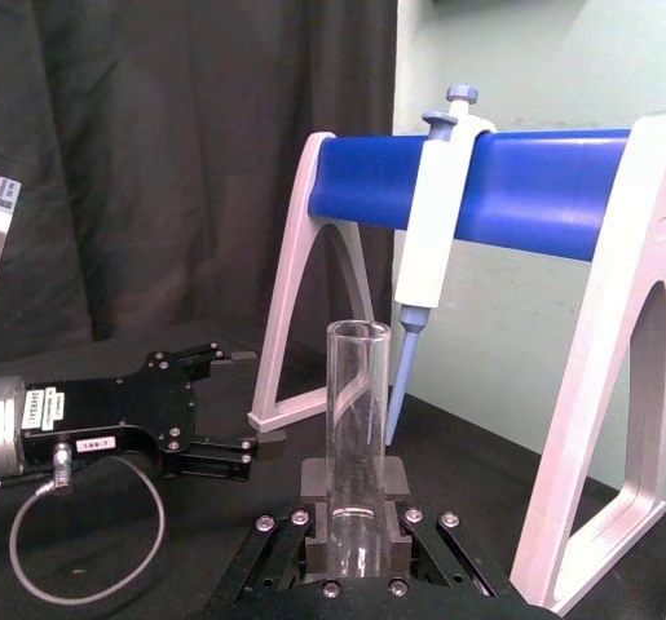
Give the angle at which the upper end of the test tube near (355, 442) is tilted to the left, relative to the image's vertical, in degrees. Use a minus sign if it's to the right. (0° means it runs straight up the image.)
0
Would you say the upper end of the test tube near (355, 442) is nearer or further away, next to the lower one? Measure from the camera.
nearer
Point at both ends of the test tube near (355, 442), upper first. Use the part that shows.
(356, 320) and (354, 578)
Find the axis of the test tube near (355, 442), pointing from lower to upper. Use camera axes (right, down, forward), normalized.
x=0.00, y=-0.99, z=-0.17
